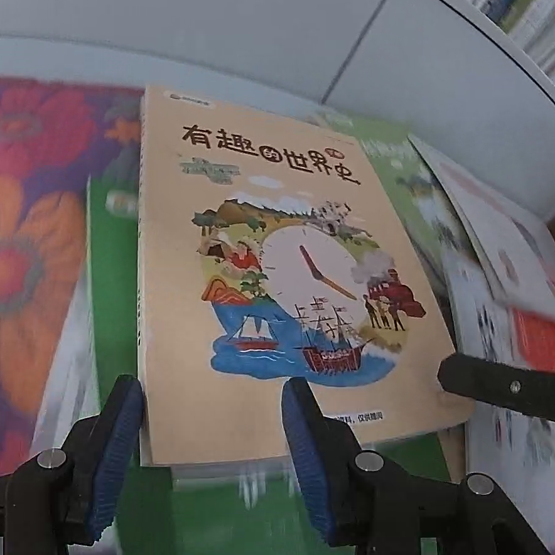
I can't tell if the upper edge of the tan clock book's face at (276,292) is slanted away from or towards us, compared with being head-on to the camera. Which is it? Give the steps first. Normal (right, down, forward): (0.43, -0.55, -0.72)
Result: away from us
